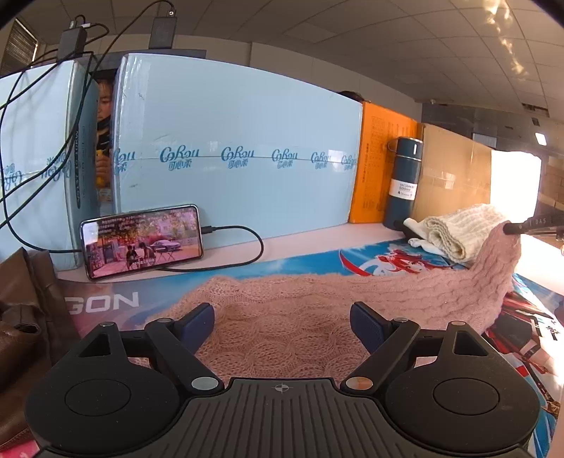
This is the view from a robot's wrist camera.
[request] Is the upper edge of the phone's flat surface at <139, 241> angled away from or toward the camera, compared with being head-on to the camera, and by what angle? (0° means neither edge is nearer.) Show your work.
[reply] Normal (right, down, forward): x=0.59, y=0.00, z=-0.81
Result: Toward the camera by 2 degrees
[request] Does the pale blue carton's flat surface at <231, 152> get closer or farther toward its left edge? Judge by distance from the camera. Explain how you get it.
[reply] Normal (right, down, forward): x=0.63, y=0.27, z=-0.73
Result: Closer
